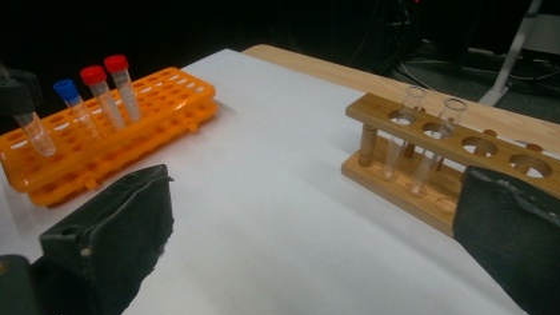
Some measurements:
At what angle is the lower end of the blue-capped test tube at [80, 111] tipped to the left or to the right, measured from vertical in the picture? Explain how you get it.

Ends: lower [98, 139]; upper [60, 80]
Result: To the right by 33 deg

